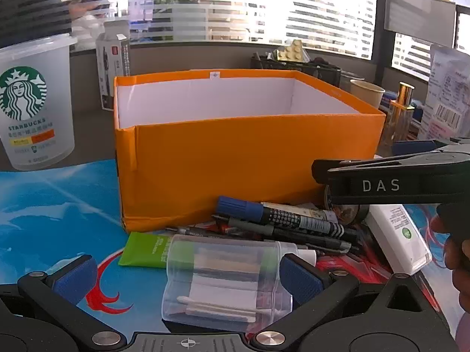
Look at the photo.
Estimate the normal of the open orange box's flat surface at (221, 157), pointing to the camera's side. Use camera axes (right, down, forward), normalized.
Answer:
[0.36, 0.49, -0.79]
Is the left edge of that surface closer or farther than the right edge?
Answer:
closer
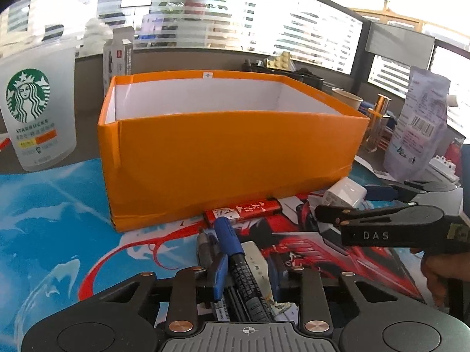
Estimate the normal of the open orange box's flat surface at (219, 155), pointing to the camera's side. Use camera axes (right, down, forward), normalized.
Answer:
[0.40, 0.53, -0.75]
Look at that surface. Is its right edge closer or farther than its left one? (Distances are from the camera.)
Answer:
farther
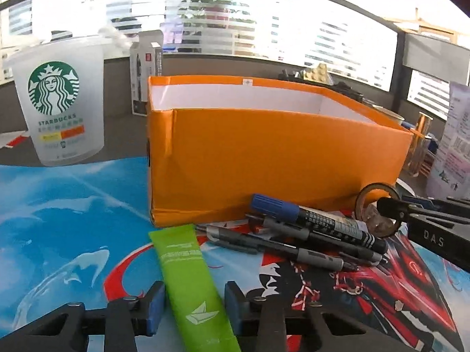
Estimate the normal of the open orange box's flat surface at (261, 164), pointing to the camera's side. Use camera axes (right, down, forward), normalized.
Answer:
[0.28, 0.46, -0.84]
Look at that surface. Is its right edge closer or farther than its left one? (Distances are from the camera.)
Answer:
farther
